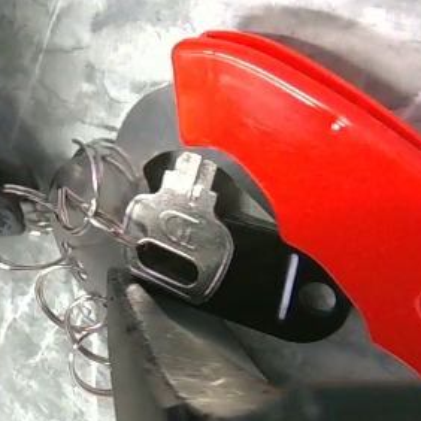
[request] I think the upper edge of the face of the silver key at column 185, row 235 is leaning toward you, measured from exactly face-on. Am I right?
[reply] yes
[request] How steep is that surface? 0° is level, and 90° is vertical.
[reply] 11 deg
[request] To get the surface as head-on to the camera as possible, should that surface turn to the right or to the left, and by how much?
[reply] turn it 28 deg to the right
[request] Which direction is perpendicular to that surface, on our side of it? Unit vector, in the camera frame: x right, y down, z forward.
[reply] (-0.42, 0.26, -0.87)
